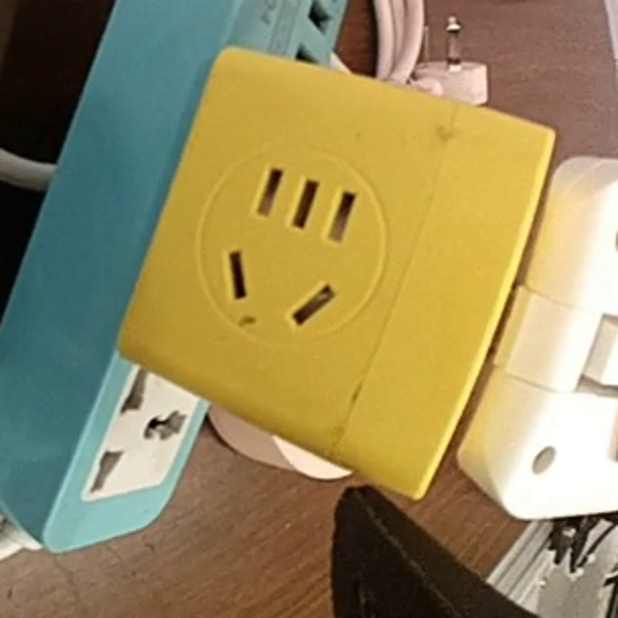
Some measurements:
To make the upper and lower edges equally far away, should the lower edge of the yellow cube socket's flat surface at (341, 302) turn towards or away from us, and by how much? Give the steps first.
Normal (right, down, forward): x=-0.27, y=0.01, z=-0.96
Result: 0°
